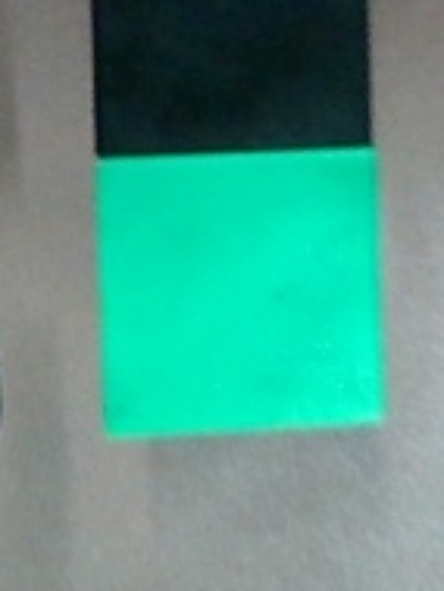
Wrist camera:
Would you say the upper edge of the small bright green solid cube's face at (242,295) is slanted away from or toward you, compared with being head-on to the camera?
Toward.

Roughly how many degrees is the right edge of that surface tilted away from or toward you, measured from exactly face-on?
4 degrees toward.

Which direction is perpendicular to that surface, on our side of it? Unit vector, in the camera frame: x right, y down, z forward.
x=-0.08, y=0.31, z=-0.95

